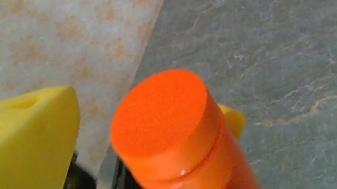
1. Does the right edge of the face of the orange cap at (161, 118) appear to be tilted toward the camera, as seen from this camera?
Yes.
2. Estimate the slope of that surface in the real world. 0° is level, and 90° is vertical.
28°.
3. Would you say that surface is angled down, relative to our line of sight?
No.
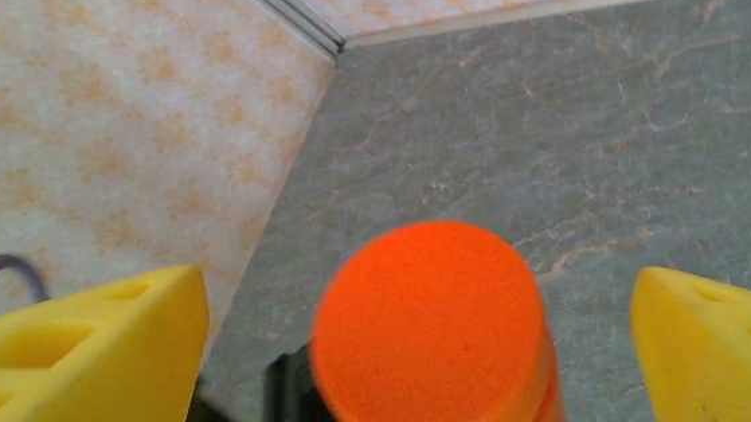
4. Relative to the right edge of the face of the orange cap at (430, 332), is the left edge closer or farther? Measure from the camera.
Farther.
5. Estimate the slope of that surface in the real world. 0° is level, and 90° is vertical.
29°.
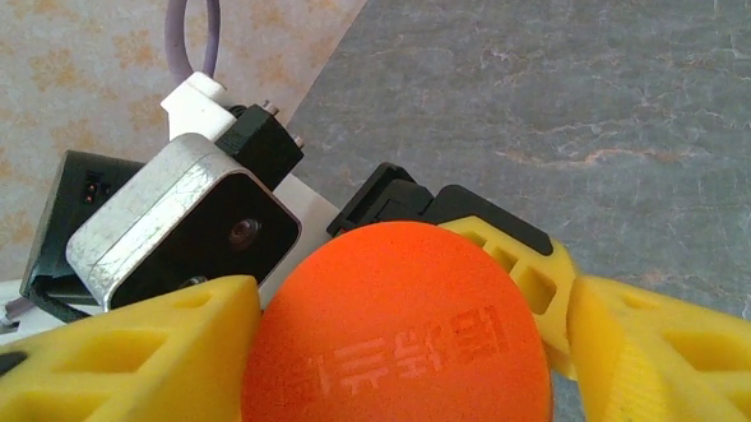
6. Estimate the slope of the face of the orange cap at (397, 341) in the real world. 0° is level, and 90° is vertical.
29°.
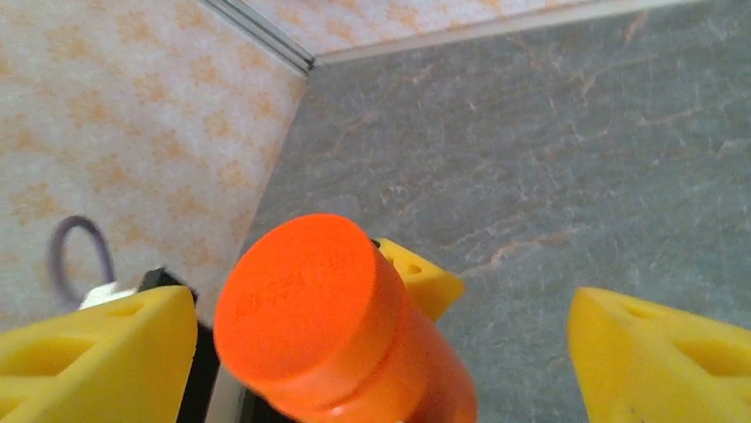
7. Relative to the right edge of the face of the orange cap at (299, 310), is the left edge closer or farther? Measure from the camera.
Farther.
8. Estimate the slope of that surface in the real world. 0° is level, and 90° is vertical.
26°.
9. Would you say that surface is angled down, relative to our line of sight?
No.
